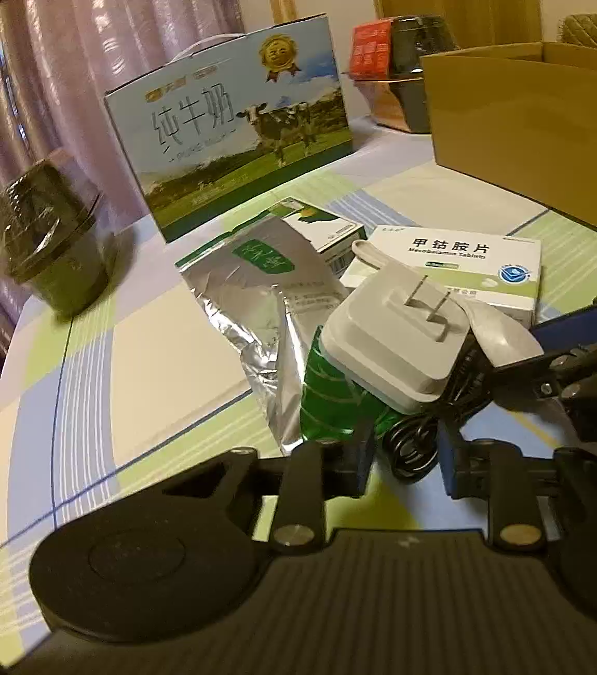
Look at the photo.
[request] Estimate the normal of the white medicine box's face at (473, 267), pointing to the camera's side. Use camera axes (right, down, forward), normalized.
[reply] (-0.32, -0.67, -0.66)
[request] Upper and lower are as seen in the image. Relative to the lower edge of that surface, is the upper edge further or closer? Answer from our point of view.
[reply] Further.
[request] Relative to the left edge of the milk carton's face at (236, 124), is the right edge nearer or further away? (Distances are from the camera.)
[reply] Further away.
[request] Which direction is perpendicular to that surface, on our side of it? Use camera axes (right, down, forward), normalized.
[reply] (0.41, 0.52, -0.75)
